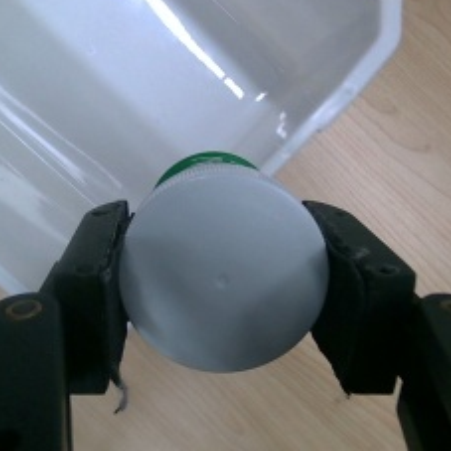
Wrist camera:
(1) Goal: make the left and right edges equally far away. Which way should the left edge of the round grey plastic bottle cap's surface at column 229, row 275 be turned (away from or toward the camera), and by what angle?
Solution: Turn it 5 degrees away from the camera.
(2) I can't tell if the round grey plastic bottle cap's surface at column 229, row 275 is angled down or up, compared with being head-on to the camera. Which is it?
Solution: Down.
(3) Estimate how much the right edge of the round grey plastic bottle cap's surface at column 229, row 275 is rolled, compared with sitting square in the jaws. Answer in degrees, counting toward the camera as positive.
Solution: 2
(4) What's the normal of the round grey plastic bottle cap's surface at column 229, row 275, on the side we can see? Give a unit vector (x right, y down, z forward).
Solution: x=0.08, y=0.16, z=-0.98
